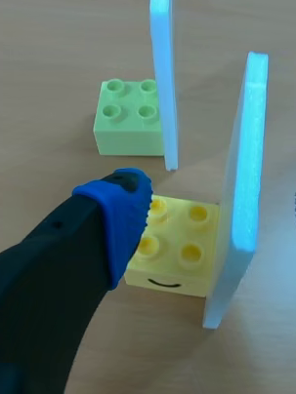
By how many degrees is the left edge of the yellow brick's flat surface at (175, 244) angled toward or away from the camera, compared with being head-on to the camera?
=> 2 degrees away from the camera
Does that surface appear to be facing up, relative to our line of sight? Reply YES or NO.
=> YES
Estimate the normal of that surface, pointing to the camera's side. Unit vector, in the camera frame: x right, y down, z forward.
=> [-0.09, -0.44, -0.90]
